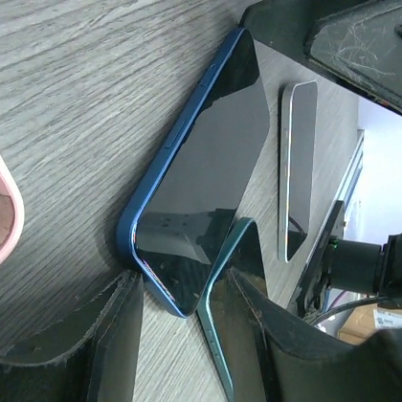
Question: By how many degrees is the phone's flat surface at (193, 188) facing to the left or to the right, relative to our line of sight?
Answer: to the right by 59°

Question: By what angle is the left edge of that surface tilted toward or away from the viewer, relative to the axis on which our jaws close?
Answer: toward the viewer by 58°

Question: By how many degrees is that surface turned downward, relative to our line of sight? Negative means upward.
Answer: 6

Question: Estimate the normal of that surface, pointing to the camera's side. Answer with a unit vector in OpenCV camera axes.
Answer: (0.87, 0.07, -0.49)

